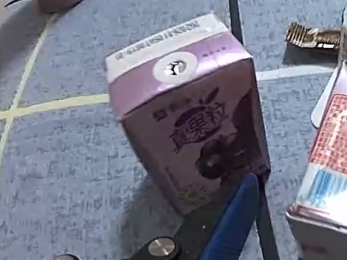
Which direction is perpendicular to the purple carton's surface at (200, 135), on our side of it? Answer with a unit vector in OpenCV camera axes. x=0.31, y=0.63, z=-0.71
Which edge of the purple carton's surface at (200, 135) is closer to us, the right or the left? Left
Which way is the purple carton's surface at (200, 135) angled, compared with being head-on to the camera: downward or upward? Down
